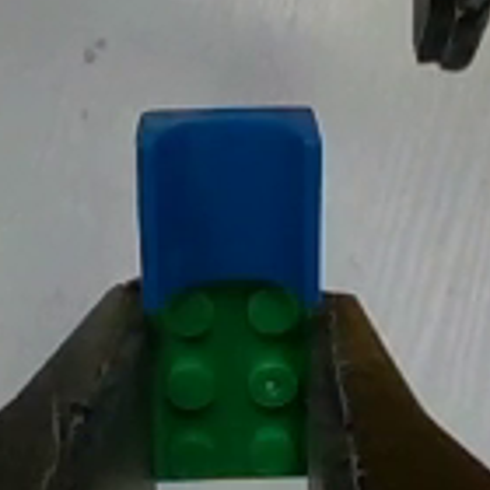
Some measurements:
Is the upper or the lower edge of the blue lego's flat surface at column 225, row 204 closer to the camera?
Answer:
Upper
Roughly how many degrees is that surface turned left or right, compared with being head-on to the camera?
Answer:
4° right
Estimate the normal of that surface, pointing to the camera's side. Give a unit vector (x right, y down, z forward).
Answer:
x=0.08, y=0.38, z=-0.92
